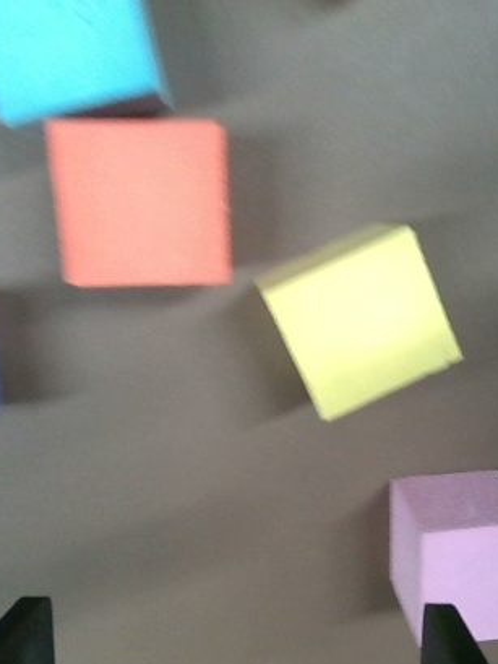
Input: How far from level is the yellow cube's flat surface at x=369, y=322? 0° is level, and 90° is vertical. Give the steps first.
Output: Normal (right, down, forward): x=0.05, y=0.21, z=-0.98
Up: x=0.02, y=0.19, z=-0.98
Result: 2 deg.
